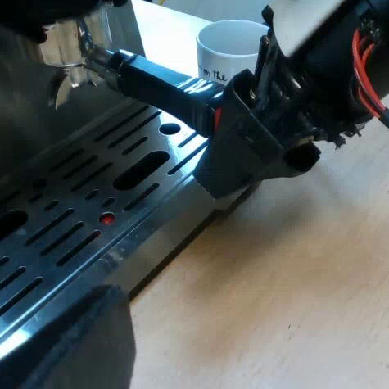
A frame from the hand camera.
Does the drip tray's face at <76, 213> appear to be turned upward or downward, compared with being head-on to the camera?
upward
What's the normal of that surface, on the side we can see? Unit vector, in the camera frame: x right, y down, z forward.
x=-0.06, y=-0.74, z=-0.67
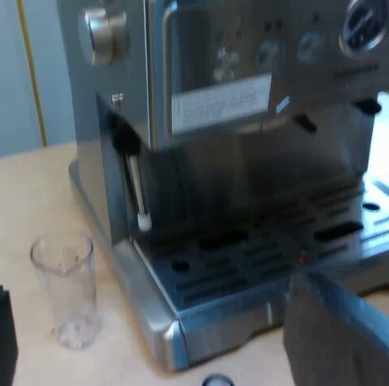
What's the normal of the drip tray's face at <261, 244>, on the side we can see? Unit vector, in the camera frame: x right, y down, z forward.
x=0.02, y=-0.81, z=-0.59
